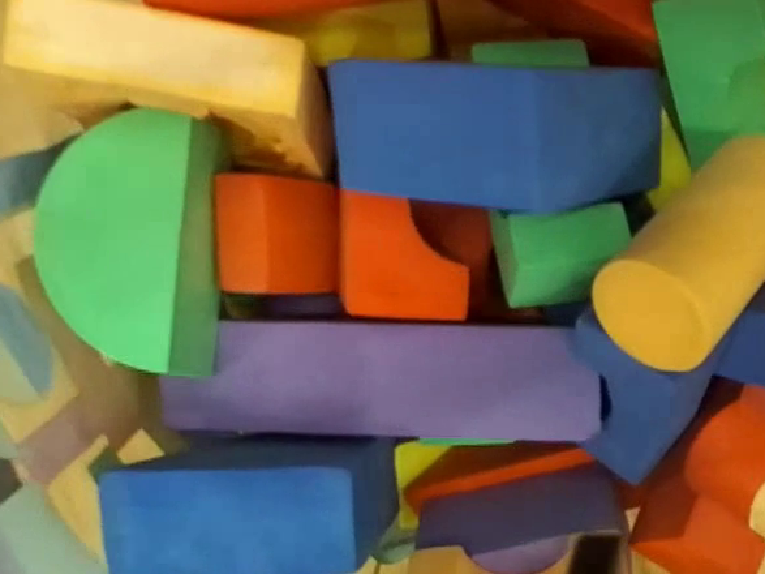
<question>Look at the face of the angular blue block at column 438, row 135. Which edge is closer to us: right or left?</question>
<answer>The right edge.</answer>
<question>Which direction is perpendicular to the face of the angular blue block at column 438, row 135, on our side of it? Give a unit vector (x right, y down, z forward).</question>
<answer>(-0.55, 0.24, -0.80)</answer>
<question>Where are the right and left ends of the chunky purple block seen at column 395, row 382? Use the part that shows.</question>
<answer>column 600, row 387 and column 160, row 376</answer>
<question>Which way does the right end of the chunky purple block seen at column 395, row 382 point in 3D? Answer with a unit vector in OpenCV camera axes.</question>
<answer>(0.93, -0.01, -0.37)</answer>
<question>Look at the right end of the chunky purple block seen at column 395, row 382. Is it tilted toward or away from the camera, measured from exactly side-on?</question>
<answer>Toward the camera.</answer>
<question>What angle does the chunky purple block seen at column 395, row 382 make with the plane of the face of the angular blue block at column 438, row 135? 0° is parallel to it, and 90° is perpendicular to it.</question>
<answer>13 degrees.</answer>
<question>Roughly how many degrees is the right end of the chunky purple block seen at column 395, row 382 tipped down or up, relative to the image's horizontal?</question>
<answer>Down by 1 degree.</answer>
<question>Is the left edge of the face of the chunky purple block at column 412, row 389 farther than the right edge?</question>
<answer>Yep.</answer>
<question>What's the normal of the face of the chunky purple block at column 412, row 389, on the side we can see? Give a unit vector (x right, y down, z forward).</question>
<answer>(-0.37, -0.05, -0.93)</answer>
